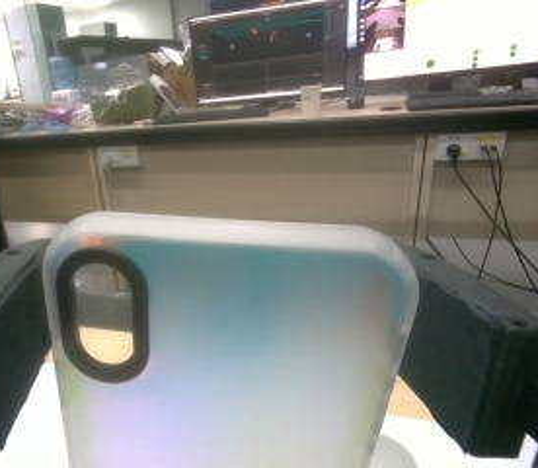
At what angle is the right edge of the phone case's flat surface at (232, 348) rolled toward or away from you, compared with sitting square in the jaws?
toward by 4 degrees
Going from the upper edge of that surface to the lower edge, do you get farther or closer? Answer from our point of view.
farther
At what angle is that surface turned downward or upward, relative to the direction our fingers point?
down by 4 degrees
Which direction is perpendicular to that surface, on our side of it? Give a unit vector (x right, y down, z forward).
(0.14, 0.37, -0.92)
